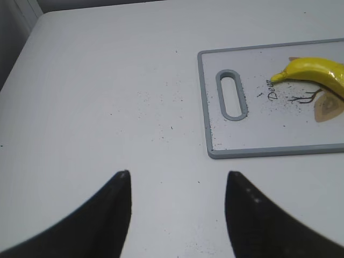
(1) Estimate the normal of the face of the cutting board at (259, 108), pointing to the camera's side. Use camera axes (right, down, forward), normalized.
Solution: [-0.10, -0.57, -0.81]
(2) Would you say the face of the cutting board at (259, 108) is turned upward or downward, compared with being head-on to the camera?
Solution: upward
